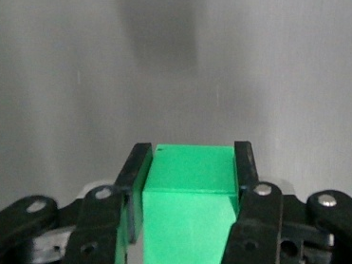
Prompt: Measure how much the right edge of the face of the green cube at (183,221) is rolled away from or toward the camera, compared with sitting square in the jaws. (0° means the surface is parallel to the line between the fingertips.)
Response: Toward the camera by 5°

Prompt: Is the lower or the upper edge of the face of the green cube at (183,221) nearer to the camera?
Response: The upper edge

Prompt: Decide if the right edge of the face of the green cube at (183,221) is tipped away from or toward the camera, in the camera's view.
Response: Toward the camera

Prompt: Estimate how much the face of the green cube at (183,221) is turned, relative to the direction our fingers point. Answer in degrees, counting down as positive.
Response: 5

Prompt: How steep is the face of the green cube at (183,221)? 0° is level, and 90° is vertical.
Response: 6°

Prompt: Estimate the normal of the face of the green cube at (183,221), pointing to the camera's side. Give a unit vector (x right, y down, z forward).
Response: (-0.19, 0.40, -0.90)

